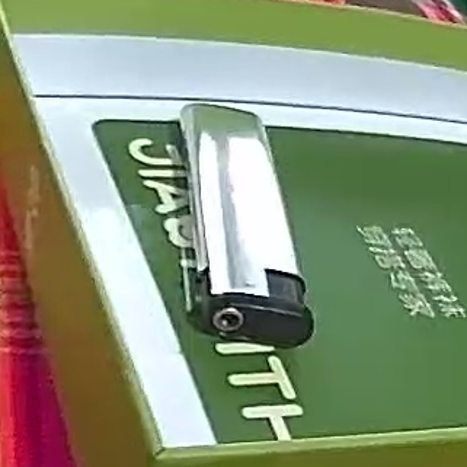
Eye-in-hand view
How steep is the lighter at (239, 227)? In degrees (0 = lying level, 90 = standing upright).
1 deg
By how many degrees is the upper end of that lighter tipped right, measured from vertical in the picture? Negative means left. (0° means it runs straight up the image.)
-9
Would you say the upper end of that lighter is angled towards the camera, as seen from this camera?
no
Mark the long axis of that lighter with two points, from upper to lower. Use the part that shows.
(218, 101) and (256, 353)
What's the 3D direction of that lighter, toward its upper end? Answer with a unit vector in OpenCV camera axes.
(-0.08, -0.64, 0.76)
